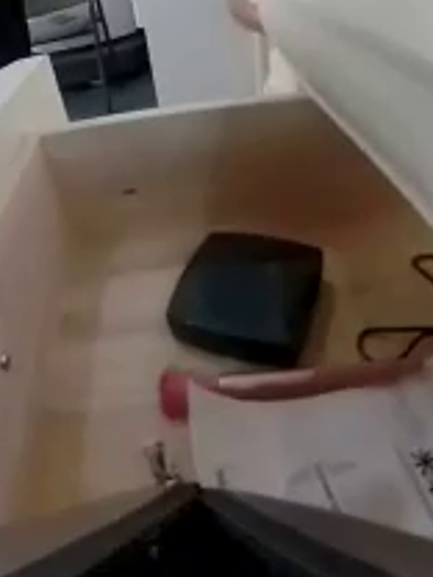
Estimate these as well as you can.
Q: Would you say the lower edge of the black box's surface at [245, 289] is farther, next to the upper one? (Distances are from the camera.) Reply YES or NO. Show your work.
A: Normal (right, down, forward): x=-0.12, y=-0.64, z=-0.76
Result: NO
